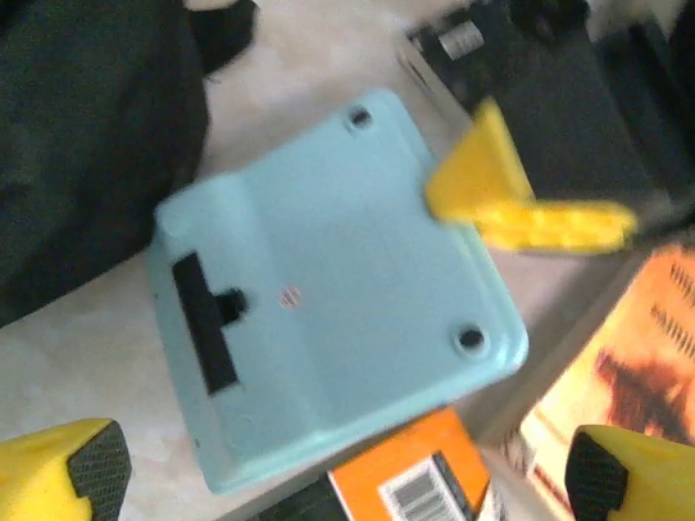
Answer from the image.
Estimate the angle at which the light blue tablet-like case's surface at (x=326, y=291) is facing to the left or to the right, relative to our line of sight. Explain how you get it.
Normal (right, down, forward): x=-0.23, y=-0.29, z=-0.93
Result: left by 16°
